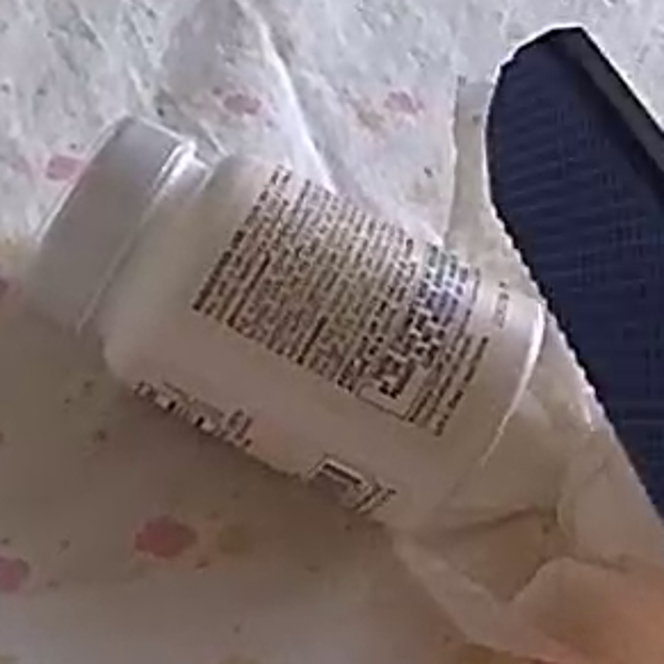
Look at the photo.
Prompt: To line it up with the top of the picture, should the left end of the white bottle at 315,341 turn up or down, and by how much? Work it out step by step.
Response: Ends: left 70,189; right 562,481
Result: Turn it down by 31°.

